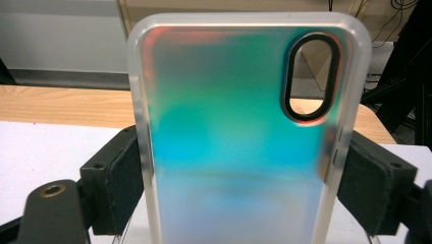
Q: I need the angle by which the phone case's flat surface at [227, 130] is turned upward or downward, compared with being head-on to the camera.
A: down by 25°
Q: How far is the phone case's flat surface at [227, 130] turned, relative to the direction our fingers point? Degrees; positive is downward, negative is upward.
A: 6
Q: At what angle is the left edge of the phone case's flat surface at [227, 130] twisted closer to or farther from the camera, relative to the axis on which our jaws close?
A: farther by 1°
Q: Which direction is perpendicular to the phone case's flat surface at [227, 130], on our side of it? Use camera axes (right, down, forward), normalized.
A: (-0.01, 0.39, -0.92)
